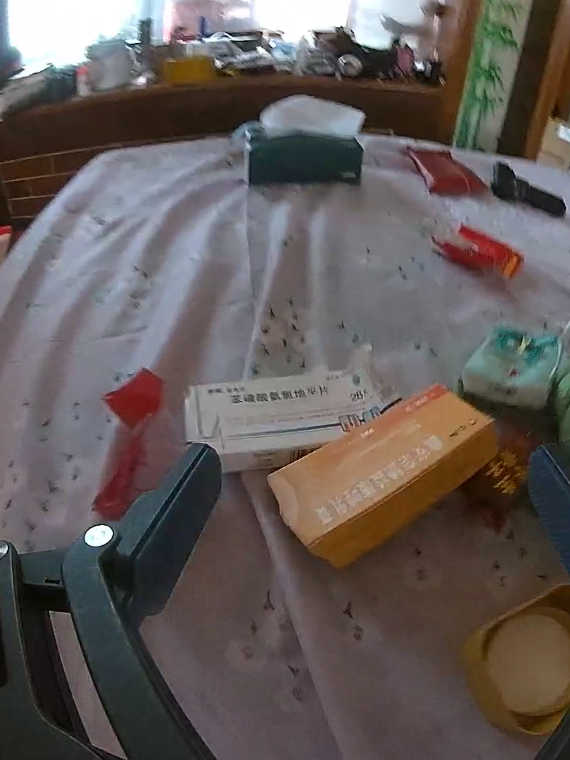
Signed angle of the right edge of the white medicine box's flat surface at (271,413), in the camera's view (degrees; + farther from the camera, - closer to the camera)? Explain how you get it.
Normal (right, down, forward): (0.08, -0.69, -0.71)
Result: 4
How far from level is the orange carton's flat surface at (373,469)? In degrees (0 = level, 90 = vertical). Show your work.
Normal (right, down, forward): (-0.35, -0.71, -0.61)
Up: (-0.02, -0.65, -0.76)
Result: 21°
